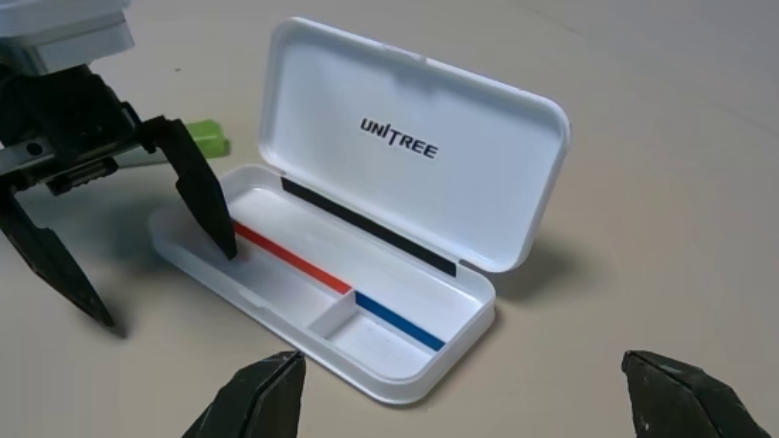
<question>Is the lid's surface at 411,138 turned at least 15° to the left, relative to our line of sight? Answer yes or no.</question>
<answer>Yes.</answer>
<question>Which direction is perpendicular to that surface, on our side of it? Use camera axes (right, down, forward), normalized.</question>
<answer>[-0.58, 0.05, -0.81]</answer>
